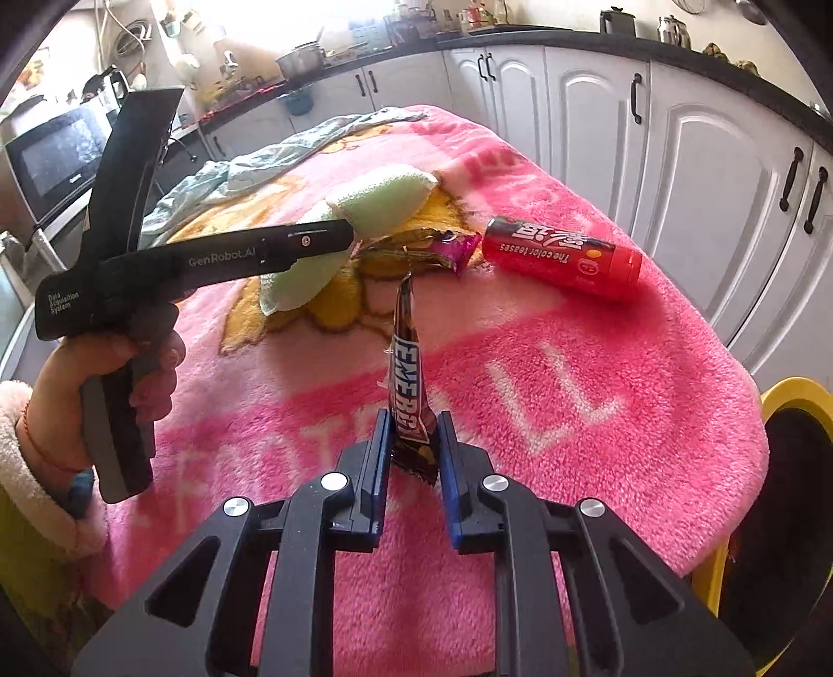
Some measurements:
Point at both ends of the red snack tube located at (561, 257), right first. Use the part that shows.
(637, 282) and (483, 238)
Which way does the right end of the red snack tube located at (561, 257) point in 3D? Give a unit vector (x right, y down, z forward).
(0.78, 0.33, -0.52)
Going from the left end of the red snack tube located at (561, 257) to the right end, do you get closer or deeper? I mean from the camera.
Closer
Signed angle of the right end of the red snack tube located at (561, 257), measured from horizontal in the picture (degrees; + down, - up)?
16
